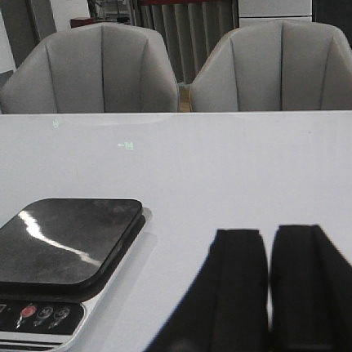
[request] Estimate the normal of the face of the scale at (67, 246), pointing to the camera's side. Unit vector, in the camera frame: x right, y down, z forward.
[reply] (-0.12, -0.89, -0.44)
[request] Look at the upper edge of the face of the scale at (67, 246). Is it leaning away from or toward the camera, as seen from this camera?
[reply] away
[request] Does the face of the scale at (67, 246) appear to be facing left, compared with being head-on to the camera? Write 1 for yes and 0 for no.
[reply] 1
